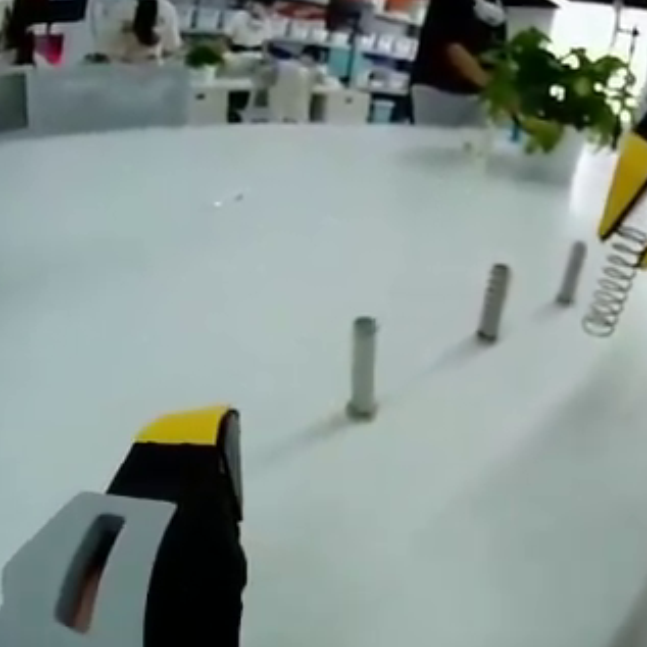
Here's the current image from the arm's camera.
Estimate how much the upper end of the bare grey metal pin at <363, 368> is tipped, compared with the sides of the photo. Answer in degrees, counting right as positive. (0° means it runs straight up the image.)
3

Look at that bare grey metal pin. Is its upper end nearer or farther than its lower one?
Nearer.

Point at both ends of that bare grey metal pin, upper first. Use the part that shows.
<366, 316> and <362, 420>

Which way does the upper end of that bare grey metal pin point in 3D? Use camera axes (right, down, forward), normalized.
x=0.02, y=-0.83, z=-0.55

